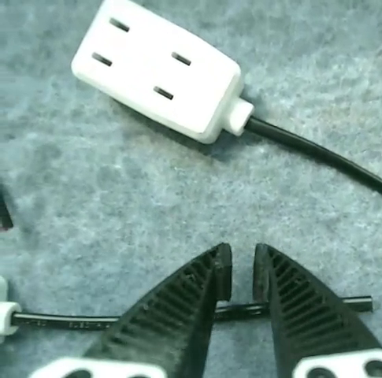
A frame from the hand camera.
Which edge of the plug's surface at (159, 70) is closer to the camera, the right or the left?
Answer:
Right.
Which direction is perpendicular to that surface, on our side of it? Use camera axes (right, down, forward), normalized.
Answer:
x=-0.21, y=0.03, z=-0.98
